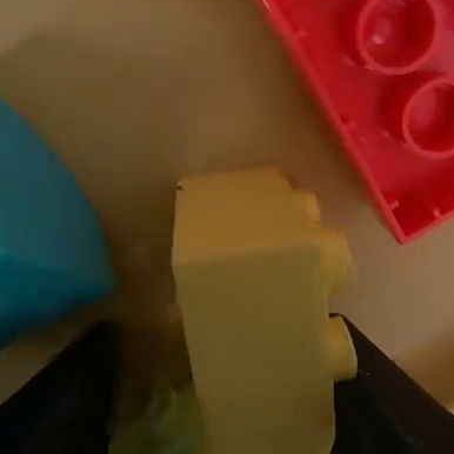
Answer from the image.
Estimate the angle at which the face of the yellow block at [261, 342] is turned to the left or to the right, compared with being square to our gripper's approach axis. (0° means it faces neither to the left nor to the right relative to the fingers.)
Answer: 1° to the right
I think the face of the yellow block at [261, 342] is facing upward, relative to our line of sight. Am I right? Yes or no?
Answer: No
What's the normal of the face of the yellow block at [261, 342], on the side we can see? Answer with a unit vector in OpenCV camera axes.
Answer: [0.04, 0.38, -0.93]
